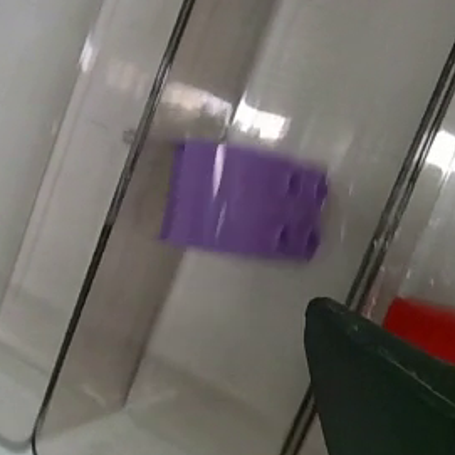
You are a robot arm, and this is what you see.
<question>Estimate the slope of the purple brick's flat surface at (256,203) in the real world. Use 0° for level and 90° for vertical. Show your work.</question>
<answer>Normal (right, down, forward): [0.41, 0.14, -0.90]
Up: [-0.37, -0.03, -0.93]
Result: 47 deg</answer>
